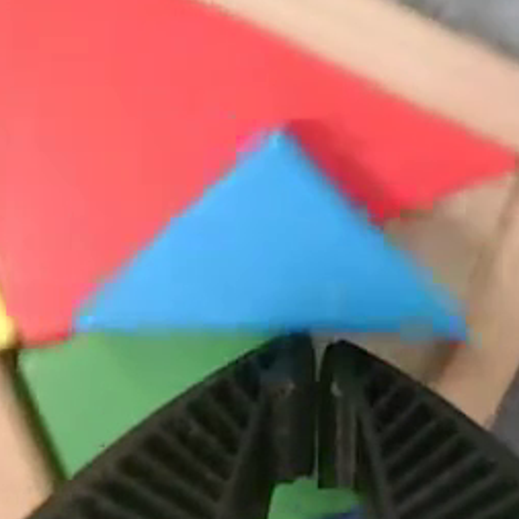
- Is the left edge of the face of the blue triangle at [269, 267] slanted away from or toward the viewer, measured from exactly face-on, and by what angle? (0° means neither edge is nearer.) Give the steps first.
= Normal (right, down, forward): (-0.09, 0.29, -0.95)
Result: 5 deg away from the viewer
